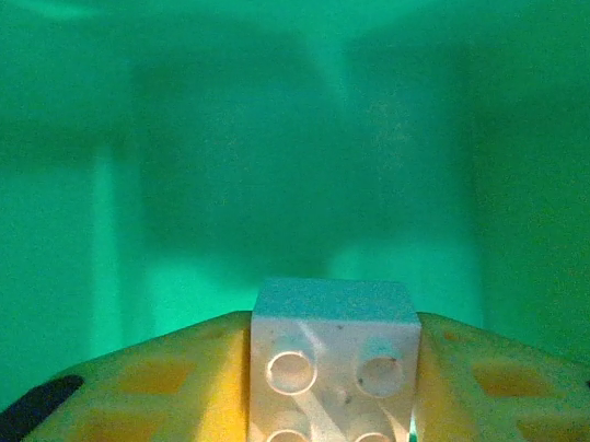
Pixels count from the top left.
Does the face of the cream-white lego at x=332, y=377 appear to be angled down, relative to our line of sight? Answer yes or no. yes
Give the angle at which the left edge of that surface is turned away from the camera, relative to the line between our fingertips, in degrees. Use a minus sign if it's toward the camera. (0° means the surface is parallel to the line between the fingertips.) -2
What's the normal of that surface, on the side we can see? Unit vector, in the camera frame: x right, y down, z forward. (-0.06, 0.15, -0.99)
